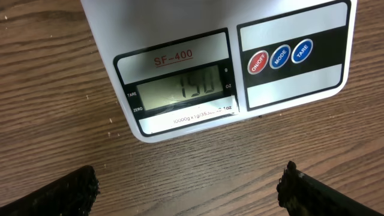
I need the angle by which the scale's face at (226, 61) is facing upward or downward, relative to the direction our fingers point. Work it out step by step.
Normal (right, down, forward): (0.10, 0.39, -0.91)
Fingers: (0.01, -0.44, 0.90)
Result: Up by 3°
